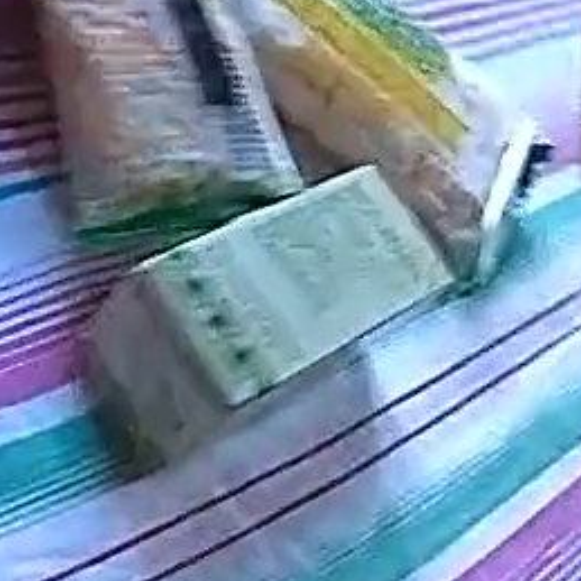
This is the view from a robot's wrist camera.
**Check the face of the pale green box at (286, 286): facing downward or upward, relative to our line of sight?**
Up

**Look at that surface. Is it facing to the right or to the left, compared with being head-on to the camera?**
Right

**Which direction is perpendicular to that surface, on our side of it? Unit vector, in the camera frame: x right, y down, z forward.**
(0.56, -0.50, -0.66)

